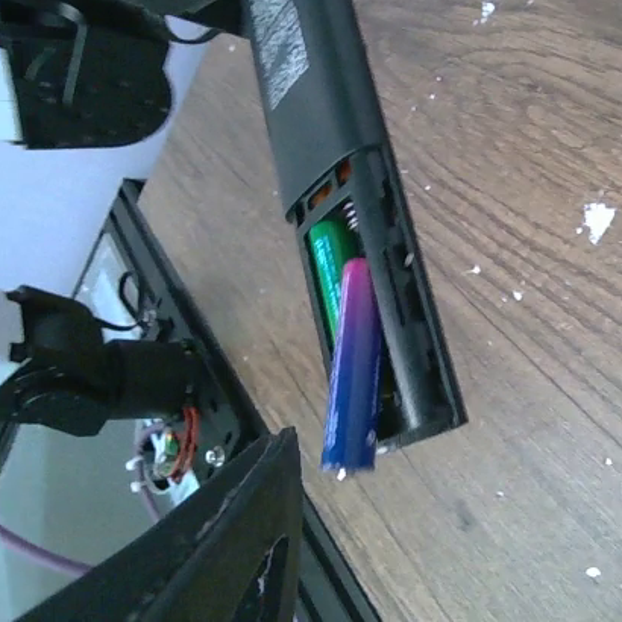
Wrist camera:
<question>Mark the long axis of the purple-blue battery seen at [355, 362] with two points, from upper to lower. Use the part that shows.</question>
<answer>[362, 258] and [347, 472]</answer>
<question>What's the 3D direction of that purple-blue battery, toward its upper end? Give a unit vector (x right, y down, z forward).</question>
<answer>(0.08, -0.96, 0.27)</answer>
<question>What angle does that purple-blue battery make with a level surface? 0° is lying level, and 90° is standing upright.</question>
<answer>7°</answer>
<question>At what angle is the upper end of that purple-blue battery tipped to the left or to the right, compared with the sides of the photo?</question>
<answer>4° right</answer>
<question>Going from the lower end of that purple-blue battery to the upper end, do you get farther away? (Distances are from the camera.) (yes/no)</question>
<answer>Yes</answer>
